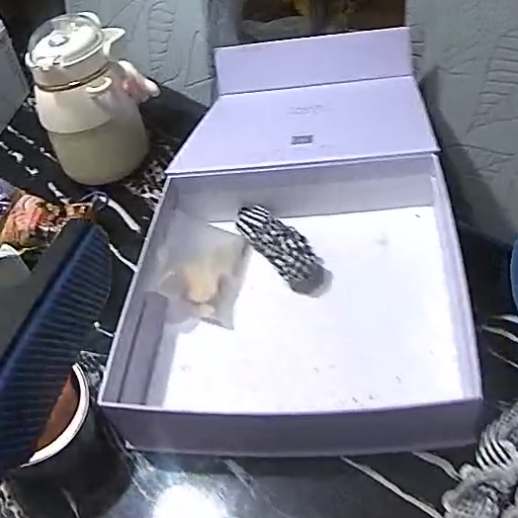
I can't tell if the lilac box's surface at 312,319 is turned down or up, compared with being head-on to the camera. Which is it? up
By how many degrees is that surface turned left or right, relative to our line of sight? left by 8 degrees
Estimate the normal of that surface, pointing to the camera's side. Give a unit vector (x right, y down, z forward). [-0.17, -0.66, -0.73]
